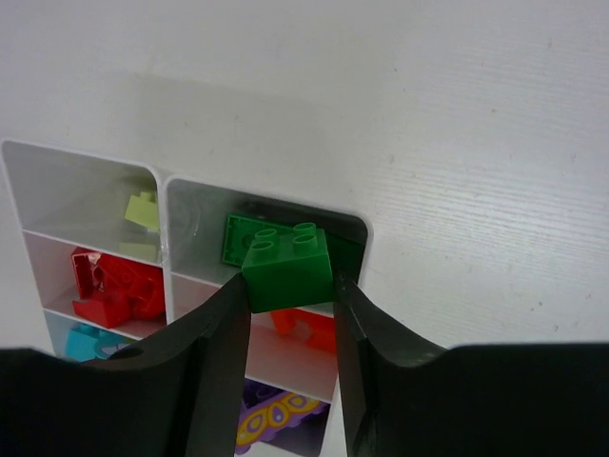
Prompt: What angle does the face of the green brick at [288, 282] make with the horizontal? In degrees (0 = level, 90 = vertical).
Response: 23°.

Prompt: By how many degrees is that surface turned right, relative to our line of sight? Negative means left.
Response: 1

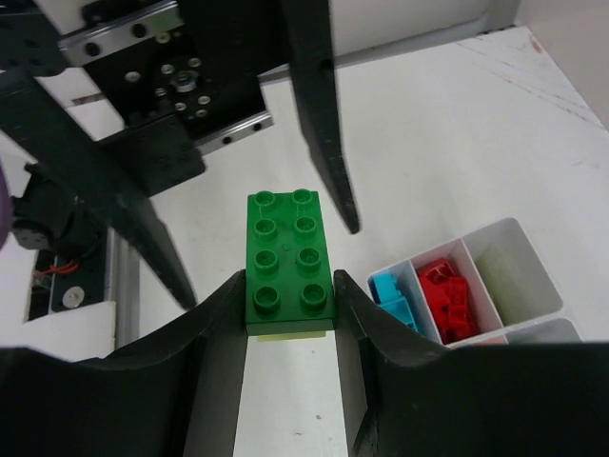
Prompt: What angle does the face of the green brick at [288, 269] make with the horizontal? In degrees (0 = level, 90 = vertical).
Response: 16°.

